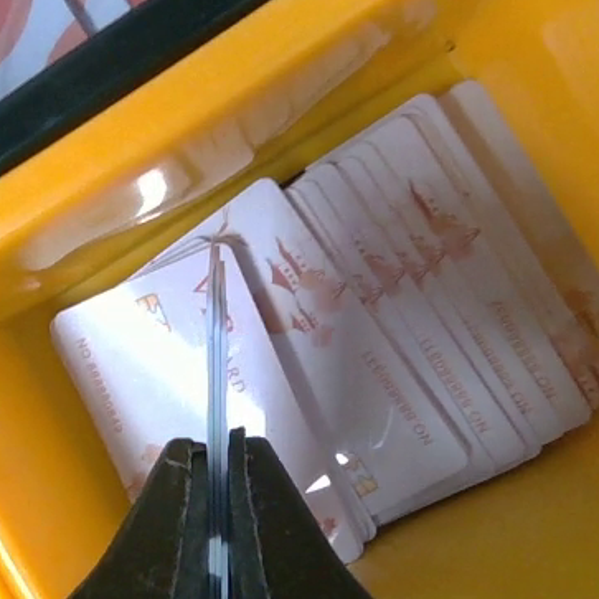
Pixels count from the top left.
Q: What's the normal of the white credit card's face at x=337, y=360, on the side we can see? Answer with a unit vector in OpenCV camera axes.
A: (-0.05, 0.10, -0.99)
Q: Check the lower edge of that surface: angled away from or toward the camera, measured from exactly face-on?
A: Away
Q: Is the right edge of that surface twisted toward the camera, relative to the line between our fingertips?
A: Yep
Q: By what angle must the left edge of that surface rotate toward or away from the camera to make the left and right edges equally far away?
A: 0 degrees
